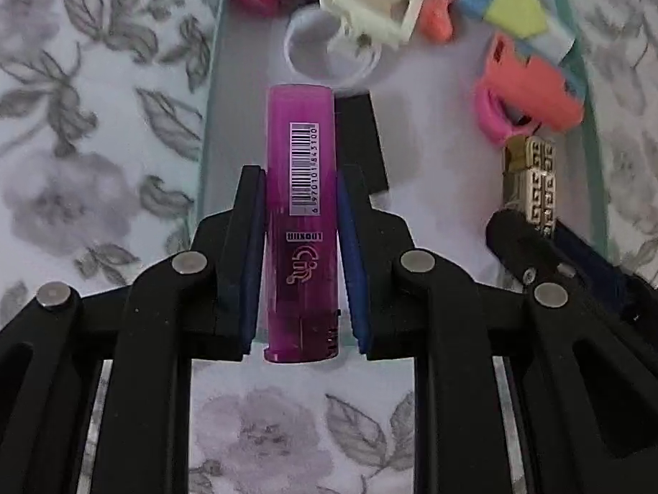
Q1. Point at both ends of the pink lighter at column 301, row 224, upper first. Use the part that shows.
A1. column 301, row 84 and column 301, row 362

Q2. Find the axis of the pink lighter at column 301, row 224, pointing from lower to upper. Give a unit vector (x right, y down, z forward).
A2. (-0.01, -1.00, -0.02)

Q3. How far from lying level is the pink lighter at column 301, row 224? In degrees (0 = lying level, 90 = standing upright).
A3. 1 degree

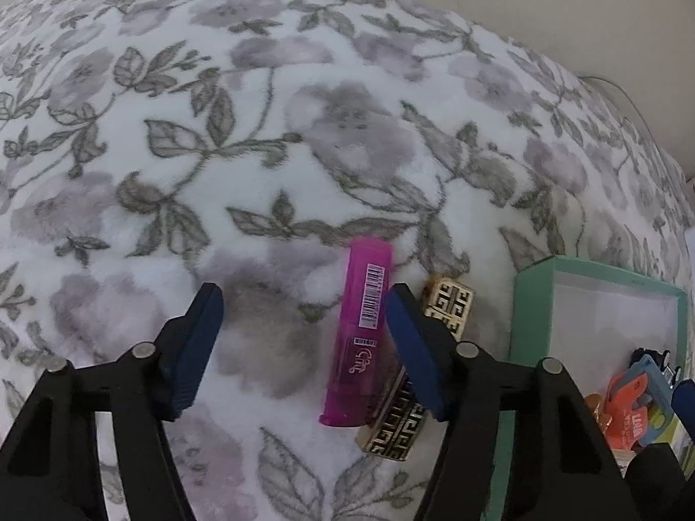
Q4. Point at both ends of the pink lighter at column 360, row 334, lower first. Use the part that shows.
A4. column 342, row 427 and column 373, row 238

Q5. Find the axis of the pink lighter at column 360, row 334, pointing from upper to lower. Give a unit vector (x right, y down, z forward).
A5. (-0.14, 0.95, -0.27)

